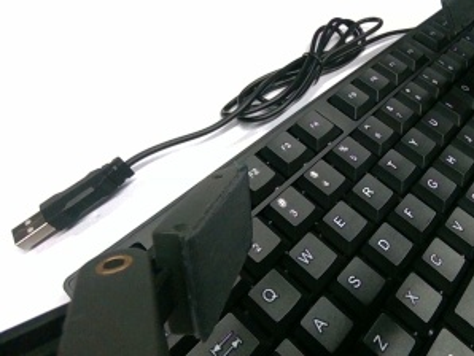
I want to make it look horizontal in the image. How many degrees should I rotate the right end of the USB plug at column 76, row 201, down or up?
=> turn it down by 36°
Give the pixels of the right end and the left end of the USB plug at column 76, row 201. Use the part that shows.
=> column 126, row 164 and column 16, row 243
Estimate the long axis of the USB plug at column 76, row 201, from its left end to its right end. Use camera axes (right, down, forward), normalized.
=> (0.72, -0.66, 0.23)
